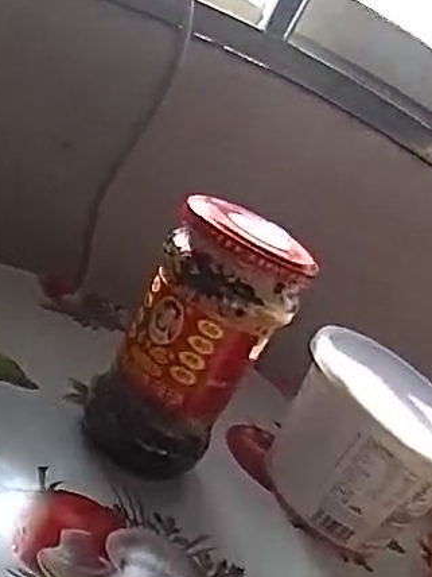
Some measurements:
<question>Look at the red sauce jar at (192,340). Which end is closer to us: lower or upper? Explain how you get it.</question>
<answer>Ends: upper (262,217); lower (120,466)
Axis, lower to upper (right, down, forward): (0.47, -0.83, -0.29)
Result: the upper end</answer>
